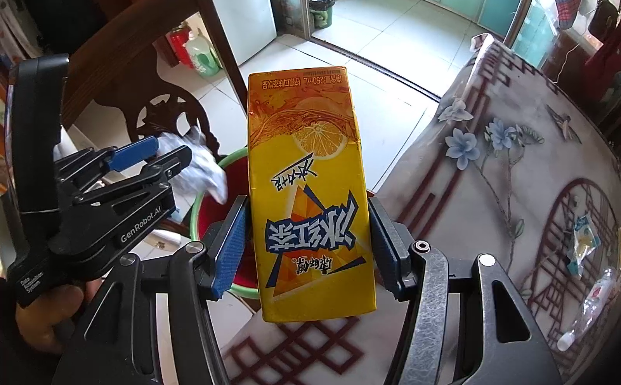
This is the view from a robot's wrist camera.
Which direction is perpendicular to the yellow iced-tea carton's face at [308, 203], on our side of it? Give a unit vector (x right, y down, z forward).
x=-0.01, y=-0.11, z=-0.99
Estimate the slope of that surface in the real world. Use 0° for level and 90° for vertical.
13°
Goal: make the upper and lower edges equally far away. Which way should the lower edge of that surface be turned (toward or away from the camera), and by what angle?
turn it 4° away from the camera
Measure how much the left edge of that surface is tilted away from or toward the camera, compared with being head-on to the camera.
1° away from the camera
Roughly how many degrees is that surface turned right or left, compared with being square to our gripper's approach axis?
2° left
